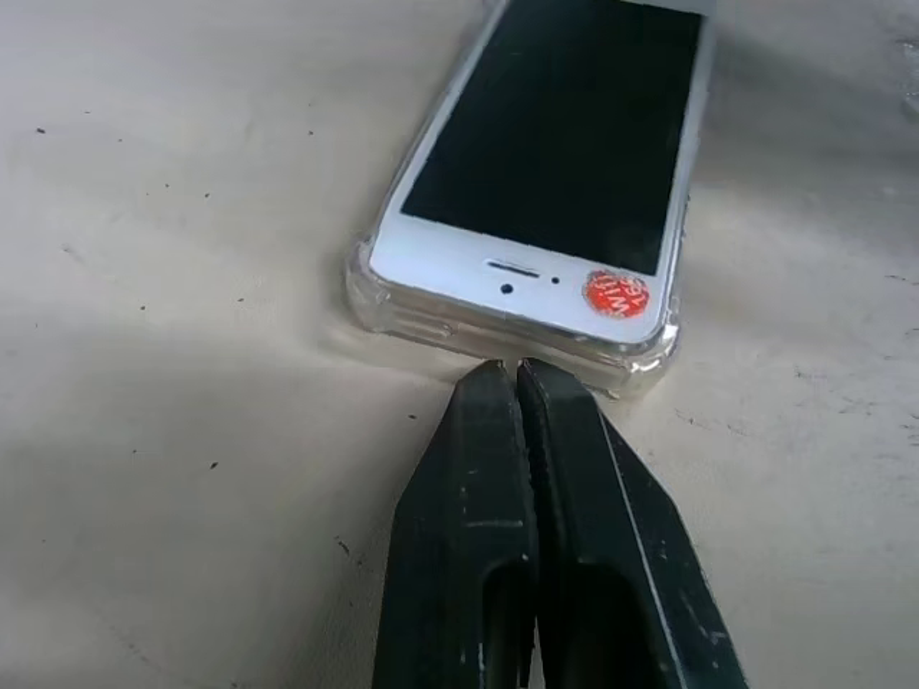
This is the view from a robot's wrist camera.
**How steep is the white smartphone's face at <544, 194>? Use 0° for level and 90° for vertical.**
1 deg

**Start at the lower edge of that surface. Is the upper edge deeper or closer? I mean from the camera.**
deeper

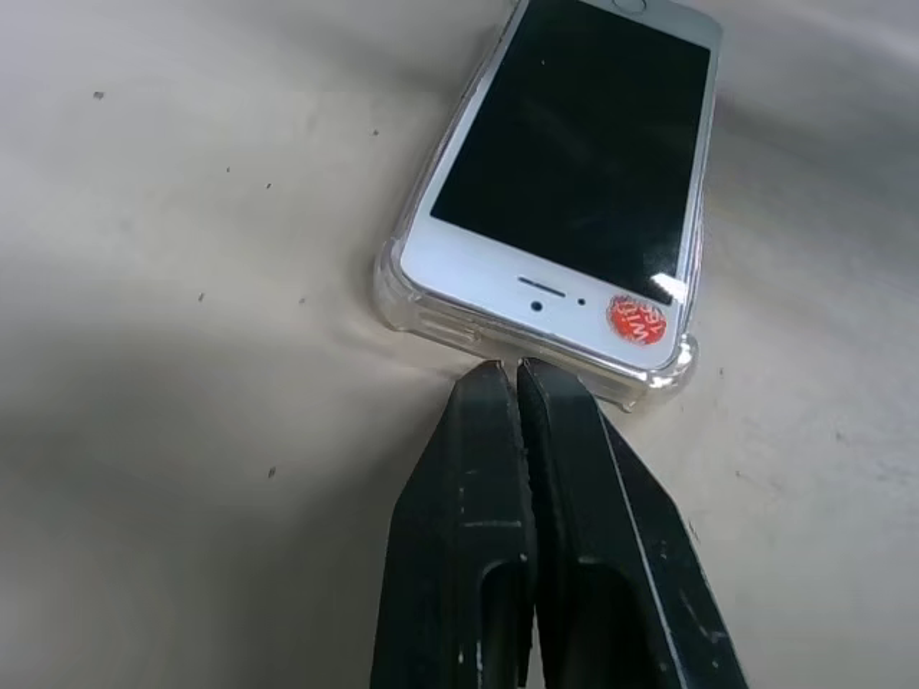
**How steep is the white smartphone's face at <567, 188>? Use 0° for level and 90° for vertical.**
4 deg

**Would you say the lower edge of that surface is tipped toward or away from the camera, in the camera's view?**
toward

